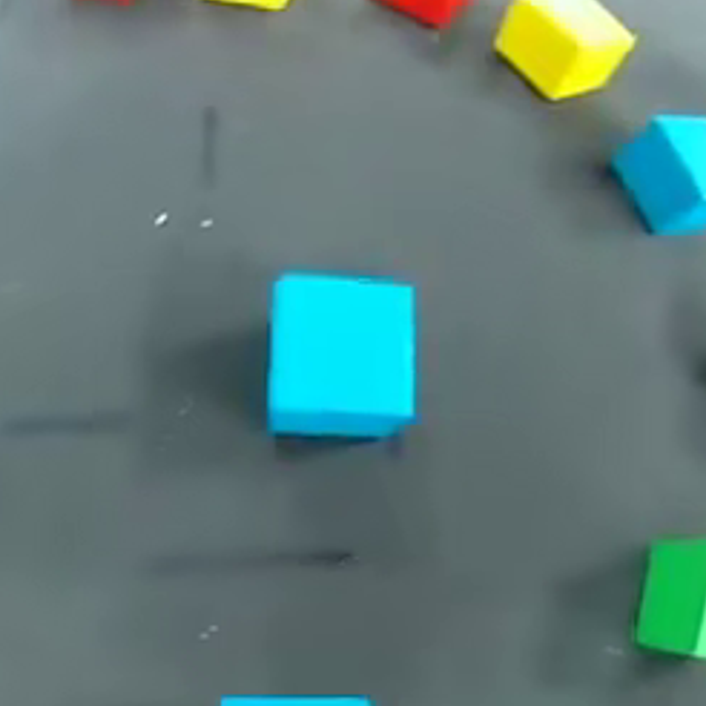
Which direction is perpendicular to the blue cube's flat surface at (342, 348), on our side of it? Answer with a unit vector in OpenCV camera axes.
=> [0.11, -0.30, -0.95]
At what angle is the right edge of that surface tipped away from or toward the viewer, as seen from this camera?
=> Away by 6°.
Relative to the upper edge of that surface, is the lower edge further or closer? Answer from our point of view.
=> Closer.
